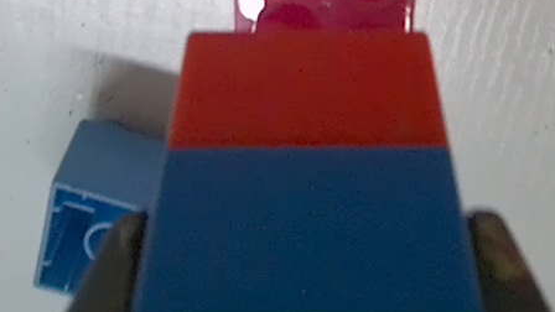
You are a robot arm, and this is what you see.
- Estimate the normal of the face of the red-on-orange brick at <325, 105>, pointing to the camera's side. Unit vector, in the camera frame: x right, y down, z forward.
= [-0.03, -0.65, -0.76]
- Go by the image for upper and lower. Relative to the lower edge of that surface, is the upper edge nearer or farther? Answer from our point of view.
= farther
